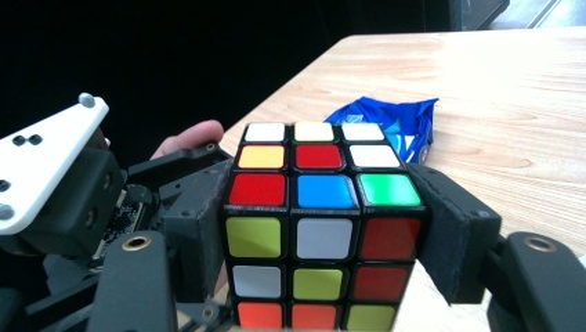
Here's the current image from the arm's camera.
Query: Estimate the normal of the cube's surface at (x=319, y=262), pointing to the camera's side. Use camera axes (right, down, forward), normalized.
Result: (0.02, 0.49, -0.87)
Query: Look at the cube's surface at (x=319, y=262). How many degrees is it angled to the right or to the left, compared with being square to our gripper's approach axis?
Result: to the right by 1°
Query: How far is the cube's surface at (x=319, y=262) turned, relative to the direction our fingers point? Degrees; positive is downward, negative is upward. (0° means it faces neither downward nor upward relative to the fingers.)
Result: 12
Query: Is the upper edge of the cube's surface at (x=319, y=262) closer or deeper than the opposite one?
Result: closer
